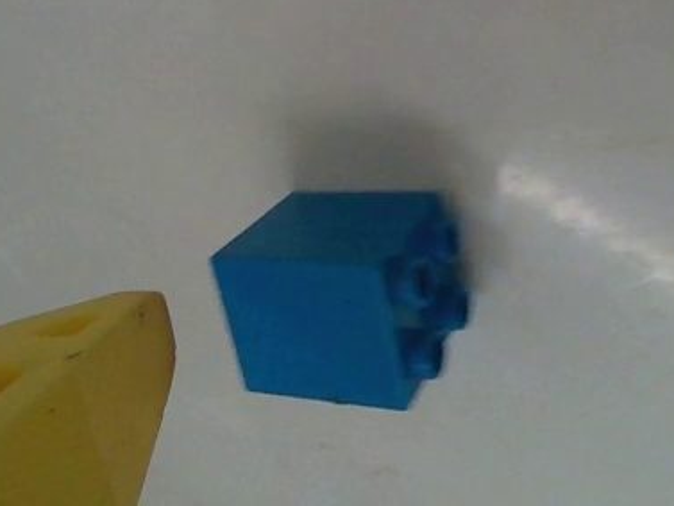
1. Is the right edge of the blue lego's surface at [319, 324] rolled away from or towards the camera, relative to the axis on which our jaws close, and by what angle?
towards by 21°
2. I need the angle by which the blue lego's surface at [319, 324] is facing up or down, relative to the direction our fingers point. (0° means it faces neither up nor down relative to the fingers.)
up by 10°
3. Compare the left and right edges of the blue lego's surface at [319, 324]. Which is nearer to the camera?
right
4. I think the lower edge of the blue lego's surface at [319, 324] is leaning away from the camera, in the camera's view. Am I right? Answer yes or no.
yes
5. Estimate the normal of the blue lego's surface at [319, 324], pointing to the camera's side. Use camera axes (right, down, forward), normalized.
[-0.47, 0.46, -0.75]
